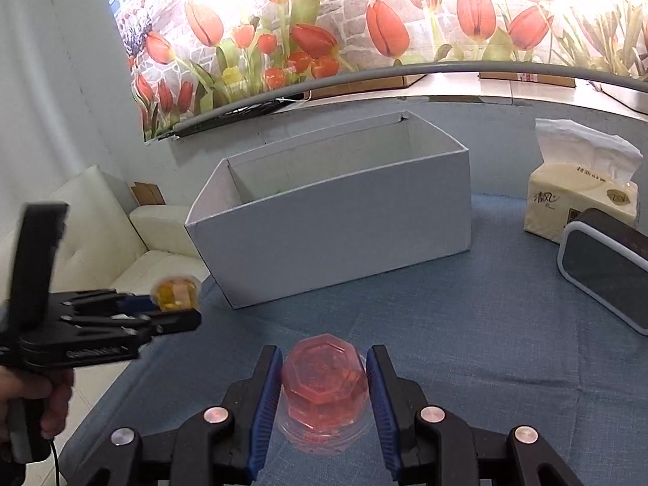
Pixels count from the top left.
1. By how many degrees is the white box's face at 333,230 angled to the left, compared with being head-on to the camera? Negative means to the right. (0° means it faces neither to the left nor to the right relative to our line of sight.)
-7
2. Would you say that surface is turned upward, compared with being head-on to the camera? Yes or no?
No.
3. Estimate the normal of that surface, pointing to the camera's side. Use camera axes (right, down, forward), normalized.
x=0.08, y=0.54, z=-0.84
